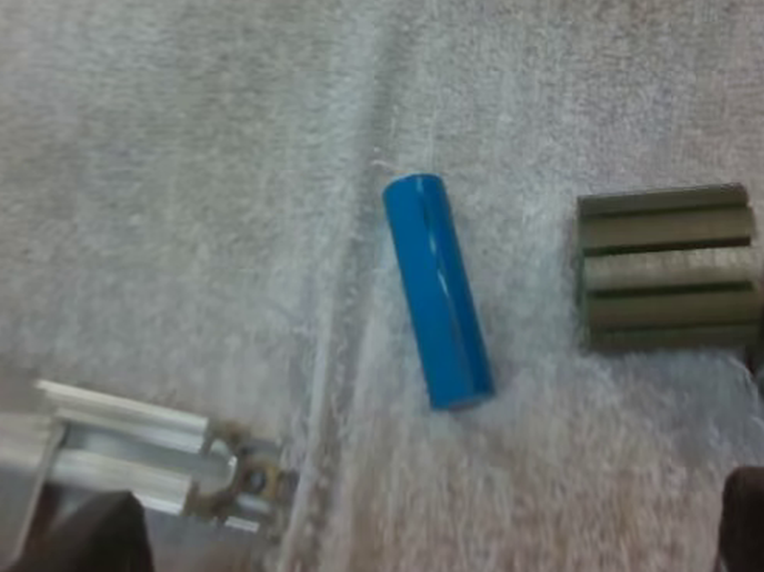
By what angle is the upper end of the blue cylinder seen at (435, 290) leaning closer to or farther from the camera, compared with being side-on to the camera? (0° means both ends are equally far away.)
farther by 18°

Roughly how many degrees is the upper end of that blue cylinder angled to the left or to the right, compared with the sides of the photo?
left by 15°

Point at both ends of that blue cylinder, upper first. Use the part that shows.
(405, 176) and (466, 406)

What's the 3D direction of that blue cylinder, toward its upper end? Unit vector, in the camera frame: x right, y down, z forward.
(-0.22, -0.92, 0.33)

